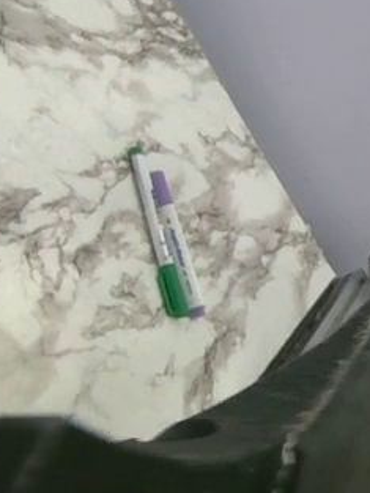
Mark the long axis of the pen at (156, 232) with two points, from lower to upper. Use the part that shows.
(179, 317) and (133, 145)
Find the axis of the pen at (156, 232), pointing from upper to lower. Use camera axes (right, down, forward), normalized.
x=0.24, y=0.92, z=-0.30
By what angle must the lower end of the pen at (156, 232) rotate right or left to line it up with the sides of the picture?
turn it 15° left
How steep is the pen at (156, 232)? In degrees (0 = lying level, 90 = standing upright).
0°
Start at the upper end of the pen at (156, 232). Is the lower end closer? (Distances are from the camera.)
yes
